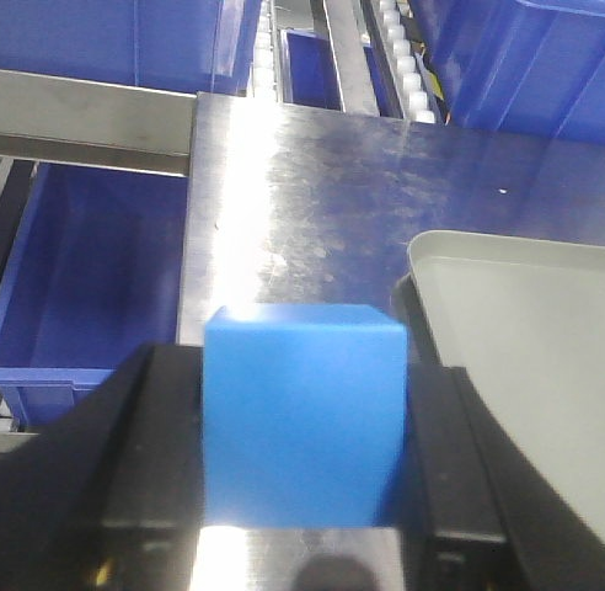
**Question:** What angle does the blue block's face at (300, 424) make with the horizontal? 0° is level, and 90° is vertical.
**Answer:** 68 degrees

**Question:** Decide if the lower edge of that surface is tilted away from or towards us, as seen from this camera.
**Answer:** away

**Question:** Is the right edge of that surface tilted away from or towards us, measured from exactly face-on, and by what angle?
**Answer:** away by 4 degrees

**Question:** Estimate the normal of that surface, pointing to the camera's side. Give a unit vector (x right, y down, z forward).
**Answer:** (0.07, 0.36, -0.93)

